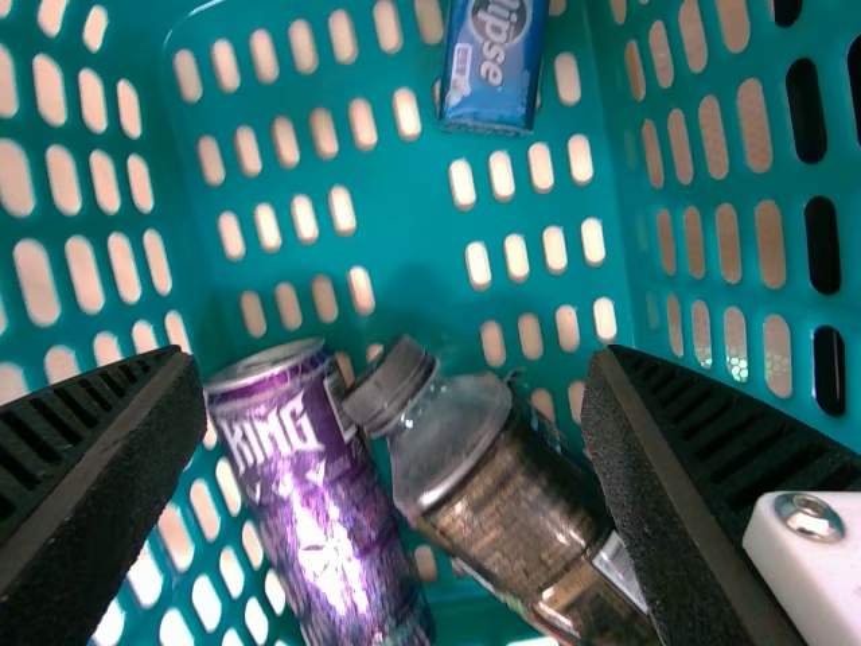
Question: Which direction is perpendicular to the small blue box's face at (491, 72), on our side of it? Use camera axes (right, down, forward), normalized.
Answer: x=-0.01, y=0.16, z=-0.99

